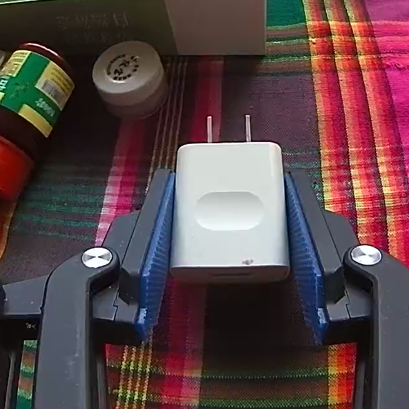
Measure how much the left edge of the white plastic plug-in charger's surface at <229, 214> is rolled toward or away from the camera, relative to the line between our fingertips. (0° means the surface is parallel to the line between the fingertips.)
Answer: 3 degrees away
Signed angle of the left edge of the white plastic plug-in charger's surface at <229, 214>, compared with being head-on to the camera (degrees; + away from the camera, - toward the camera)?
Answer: 3
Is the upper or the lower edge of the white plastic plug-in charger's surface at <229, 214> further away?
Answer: Upper
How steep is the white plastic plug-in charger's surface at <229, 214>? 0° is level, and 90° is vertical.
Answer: 2 degrees
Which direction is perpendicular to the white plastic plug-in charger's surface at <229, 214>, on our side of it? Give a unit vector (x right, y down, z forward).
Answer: [-0.10, -0.36, -0.93]
